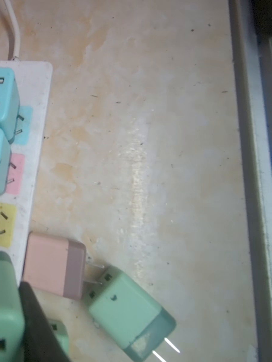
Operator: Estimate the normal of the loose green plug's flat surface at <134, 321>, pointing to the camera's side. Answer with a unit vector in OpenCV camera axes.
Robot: x=0.33, y=-0.19, z=-0.93
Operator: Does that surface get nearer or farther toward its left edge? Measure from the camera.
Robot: Nearer.
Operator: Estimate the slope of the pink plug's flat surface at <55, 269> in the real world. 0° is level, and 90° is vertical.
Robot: 3°.
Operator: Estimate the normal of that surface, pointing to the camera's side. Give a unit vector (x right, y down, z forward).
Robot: x=0.33, y=-0.14, z=-0.93
